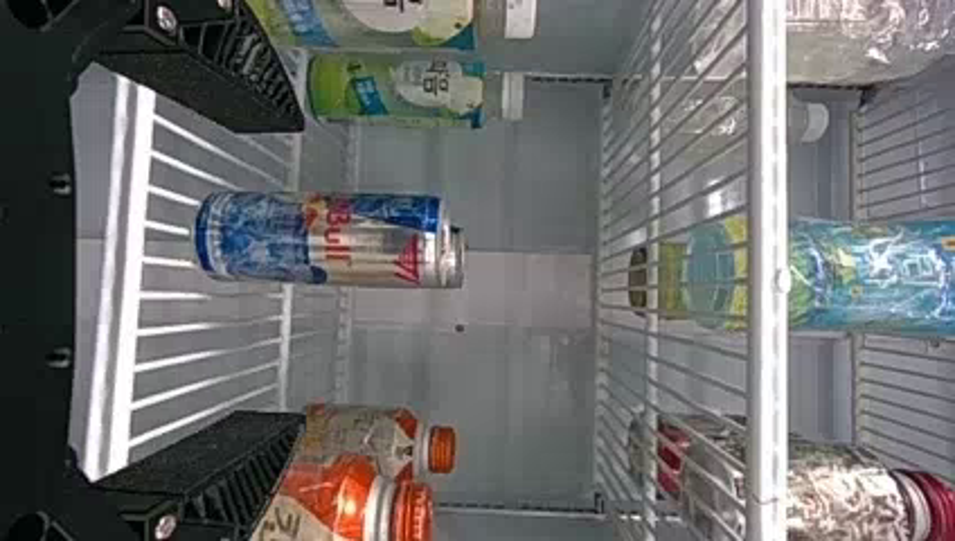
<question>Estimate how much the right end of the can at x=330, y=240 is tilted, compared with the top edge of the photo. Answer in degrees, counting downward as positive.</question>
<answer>2</answer>
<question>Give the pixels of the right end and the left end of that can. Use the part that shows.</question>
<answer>x=449, y=244 and x=194, y=236</answer>
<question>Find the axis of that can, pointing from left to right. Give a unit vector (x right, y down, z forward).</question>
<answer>x=1.00, y=0.03, z=0.02</answer>
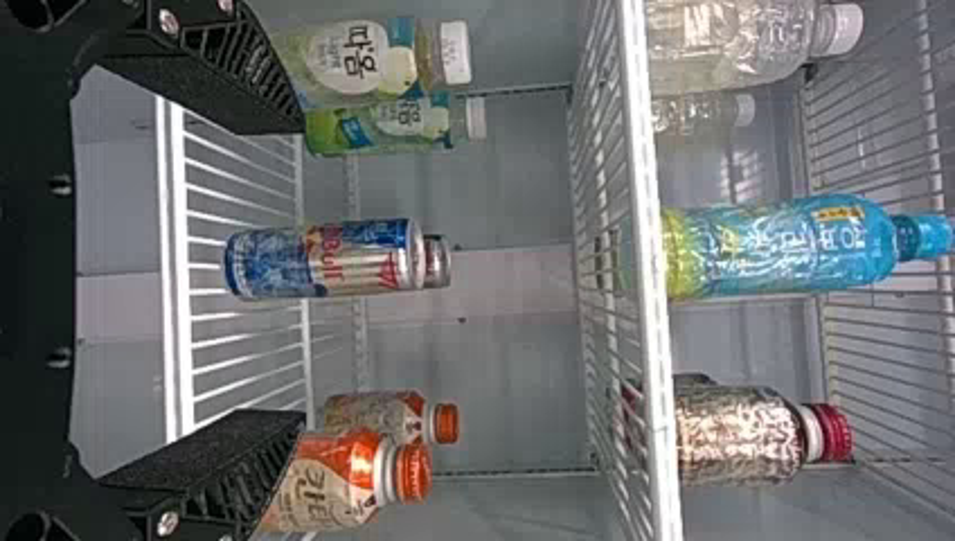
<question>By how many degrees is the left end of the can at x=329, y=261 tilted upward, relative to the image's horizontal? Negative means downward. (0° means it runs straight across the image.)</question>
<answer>-5</answer>
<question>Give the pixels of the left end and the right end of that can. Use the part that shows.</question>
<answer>x=224, y=271 and x=423, y=252</answer>
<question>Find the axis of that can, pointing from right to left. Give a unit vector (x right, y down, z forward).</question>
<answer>x=-1.00, y=0.09, z=0.03</answer>
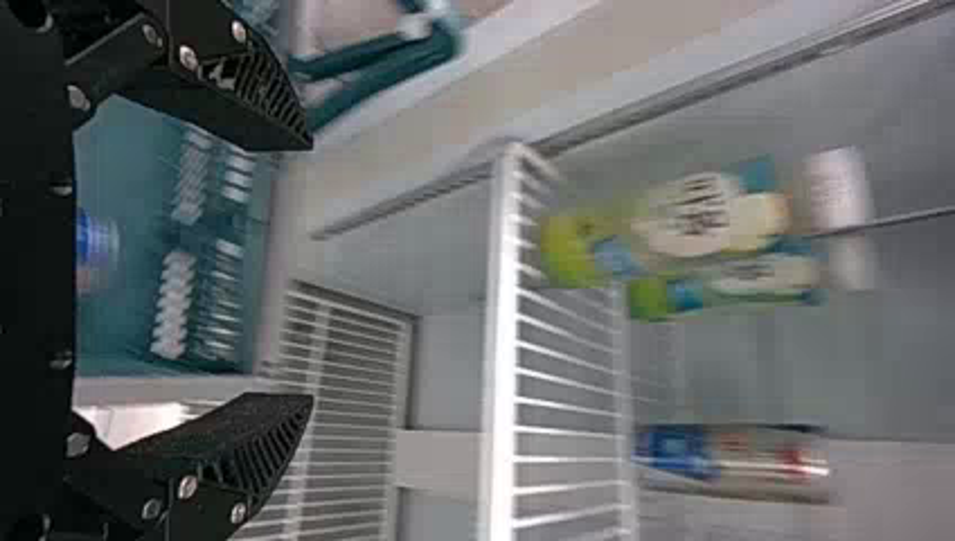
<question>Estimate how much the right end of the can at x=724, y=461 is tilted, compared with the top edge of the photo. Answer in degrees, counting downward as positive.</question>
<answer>5</answer>
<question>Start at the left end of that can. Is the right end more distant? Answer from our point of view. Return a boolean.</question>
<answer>false</answer>
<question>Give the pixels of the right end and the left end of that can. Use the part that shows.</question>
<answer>x=830, y=471 and x=633, y=453</answer>
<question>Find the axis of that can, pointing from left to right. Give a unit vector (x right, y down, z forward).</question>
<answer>x=0.79, y=-0.13, z=-0.60</answer>
